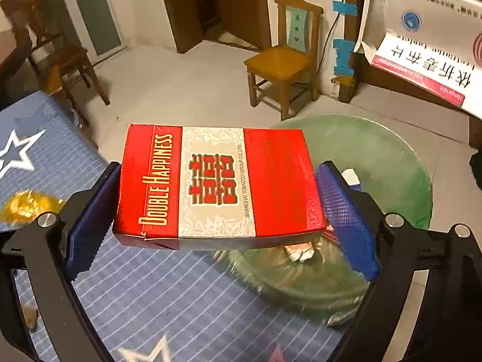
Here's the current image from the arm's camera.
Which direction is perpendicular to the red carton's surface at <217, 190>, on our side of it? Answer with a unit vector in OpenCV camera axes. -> x=0.17, y=-0.44, z=-0.88
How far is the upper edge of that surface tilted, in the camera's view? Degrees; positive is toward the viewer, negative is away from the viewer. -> -24
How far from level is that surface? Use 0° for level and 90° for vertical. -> 17 degrees
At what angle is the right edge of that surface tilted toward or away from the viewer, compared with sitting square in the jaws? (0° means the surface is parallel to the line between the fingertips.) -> 5 degrees away
